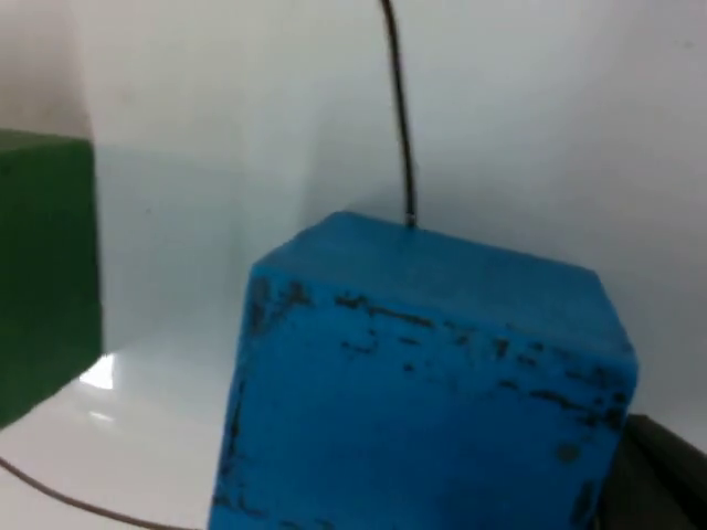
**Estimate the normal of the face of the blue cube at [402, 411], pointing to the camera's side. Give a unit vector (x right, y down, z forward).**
x=-0.16, y=0.16, z=-0.97

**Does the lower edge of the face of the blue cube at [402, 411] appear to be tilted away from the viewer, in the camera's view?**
Yes

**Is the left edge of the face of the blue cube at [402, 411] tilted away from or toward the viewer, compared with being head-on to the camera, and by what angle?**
6 degrees away

